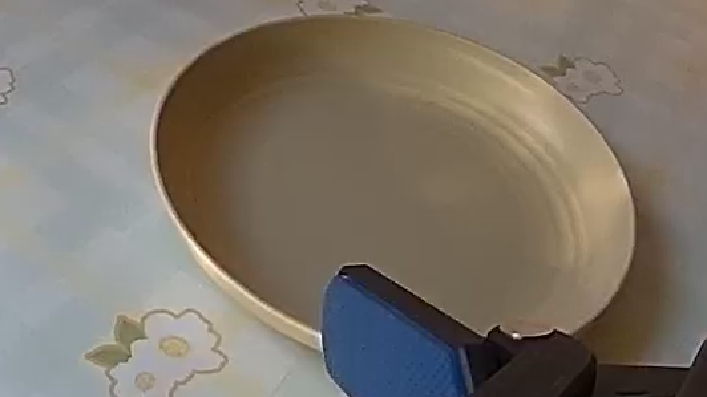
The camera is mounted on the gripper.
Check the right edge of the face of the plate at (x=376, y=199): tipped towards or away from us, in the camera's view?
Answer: Away from us.
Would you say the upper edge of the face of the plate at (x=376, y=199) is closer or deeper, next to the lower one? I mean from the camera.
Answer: Deeper.
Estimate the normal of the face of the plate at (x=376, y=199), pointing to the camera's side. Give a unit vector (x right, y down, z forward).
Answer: [0.23, -0.70, -0.67]
